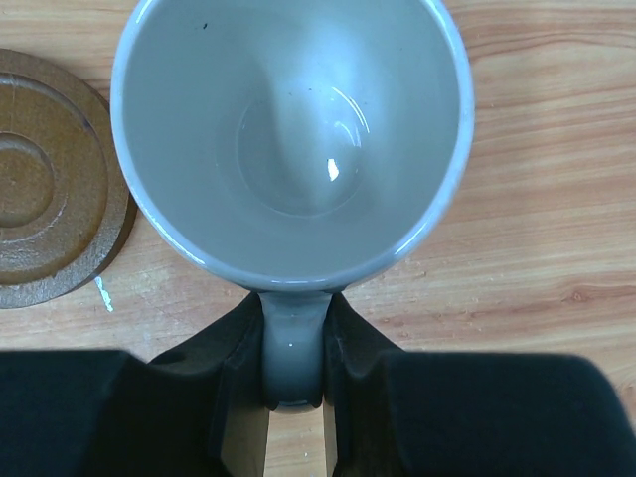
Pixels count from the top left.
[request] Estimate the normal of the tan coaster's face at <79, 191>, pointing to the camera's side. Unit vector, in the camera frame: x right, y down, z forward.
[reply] (0.05, 0.07, -1.00)
